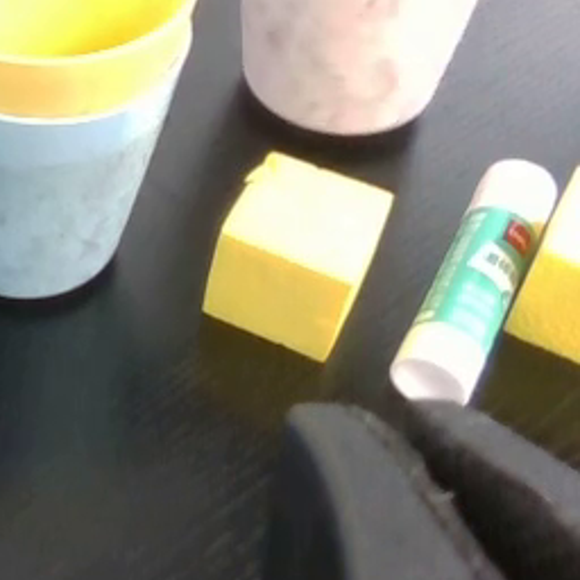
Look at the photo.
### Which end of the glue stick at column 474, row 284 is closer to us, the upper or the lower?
The lower end

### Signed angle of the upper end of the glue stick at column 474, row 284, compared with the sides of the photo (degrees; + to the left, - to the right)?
-23

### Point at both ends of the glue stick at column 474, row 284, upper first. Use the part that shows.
column 527, row 162 and column 423, row 405

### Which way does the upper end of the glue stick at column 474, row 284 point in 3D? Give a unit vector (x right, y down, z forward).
(0.36, -0.70, 0.62)

